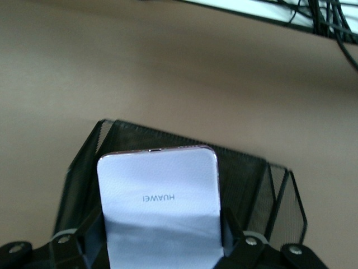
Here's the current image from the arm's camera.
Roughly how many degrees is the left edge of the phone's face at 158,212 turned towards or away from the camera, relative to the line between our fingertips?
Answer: Away from the camera by 3°
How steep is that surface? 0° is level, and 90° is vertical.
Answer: 7°
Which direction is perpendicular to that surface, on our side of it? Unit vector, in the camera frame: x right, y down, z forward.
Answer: (-0.06, 0.06, -1.00)
